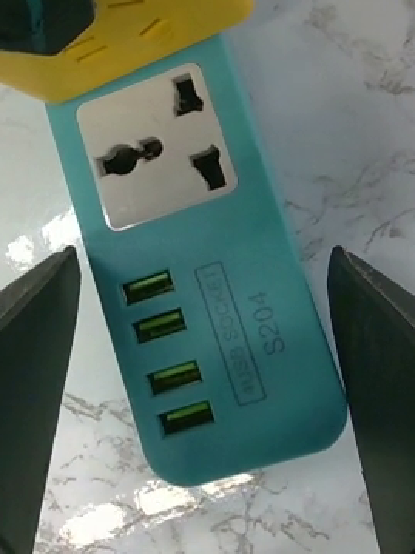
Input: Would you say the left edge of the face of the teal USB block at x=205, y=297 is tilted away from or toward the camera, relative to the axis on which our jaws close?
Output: Away.
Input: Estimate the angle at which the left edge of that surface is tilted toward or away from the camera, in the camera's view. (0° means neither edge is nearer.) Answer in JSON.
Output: {"direction": "away", "degrees": 12}
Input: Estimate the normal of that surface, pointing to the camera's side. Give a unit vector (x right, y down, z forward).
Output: [-0.21, 0.05, -0.98]
